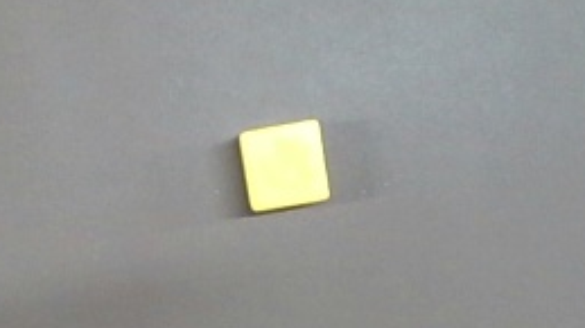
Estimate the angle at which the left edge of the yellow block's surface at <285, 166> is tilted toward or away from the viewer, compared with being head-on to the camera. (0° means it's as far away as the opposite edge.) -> 1 degree away.
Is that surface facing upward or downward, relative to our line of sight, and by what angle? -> 1 degree up.
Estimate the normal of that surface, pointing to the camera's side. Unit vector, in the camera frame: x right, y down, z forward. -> x=0.00, y=-0.01, z=-1.00
